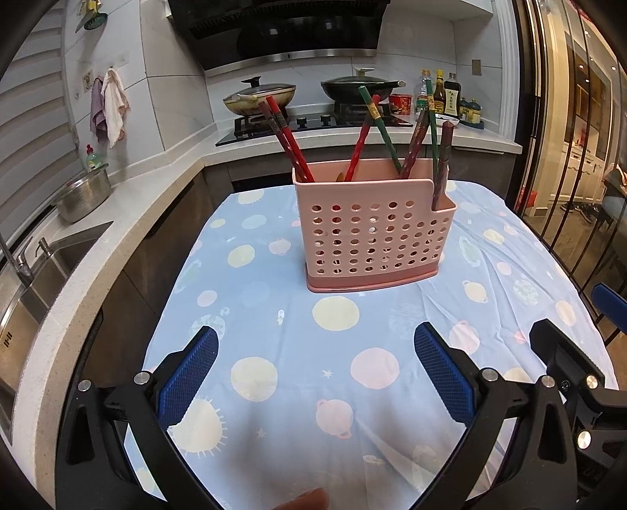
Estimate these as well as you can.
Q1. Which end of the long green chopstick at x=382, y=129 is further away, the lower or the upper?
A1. The lower end.

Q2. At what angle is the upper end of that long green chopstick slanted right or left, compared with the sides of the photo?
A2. 25° left.

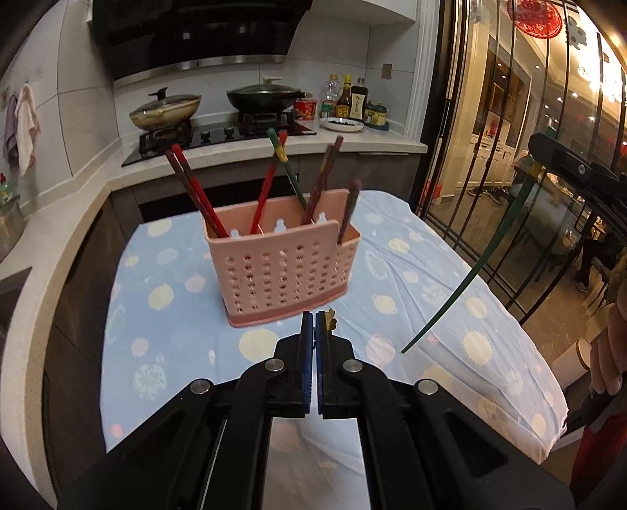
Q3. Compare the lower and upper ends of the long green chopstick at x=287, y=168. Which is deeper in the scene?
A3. The lower end.

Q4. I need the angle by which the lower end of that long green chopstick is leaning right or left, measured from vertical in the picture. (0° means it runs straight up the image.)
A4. 24° right.

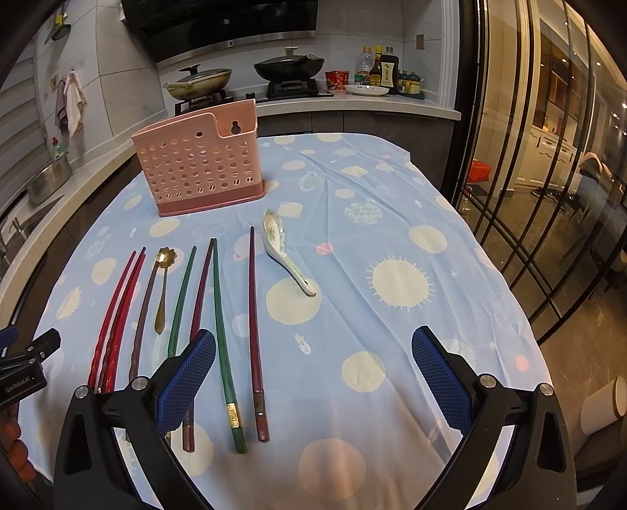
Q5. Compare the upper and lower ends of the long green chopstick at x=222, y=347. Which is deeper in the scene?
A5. The upper end.

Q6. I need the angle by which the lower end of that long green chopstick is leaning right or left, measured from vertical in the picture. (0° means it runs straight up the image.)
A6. 7° right.

